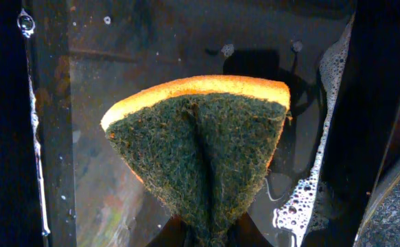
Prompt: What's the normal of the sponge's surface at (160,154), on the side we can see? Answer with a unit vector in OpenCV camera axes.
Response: (-0.10, -0.01, -0.99)

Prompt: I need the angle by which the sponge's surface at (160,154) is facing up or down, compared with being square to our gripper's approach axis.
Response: up by 26°

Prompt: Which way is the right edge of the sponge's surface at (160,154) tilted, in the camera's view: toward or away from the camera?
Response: toward the camera

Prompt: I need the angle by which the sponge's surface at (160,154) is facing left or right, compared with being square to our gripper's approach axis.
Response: left by 4°

